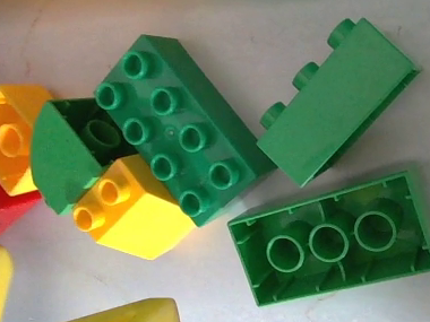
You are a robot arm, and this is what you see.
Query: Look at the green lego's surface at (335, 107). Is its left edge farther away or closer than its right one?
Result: Farther away.
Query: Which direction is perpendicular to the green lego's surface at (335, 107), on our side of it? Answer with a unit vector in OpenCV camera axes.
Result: x=-0.49, y=0.17, z=-0.85
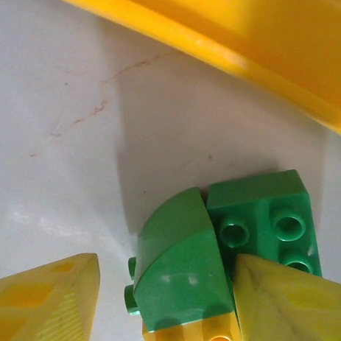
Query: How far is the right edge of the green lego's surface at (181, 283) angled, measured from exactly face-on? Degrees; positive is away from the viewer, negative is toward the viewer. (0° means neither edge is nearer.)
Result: 6
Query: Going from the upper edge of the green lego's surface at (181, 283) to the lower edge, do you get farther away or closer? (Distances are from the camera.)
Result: Farther away.
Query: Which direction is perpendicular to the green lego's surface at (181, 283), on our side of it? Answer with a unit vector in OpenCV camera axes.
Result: x=0.05, y=0.30, z=-0.95
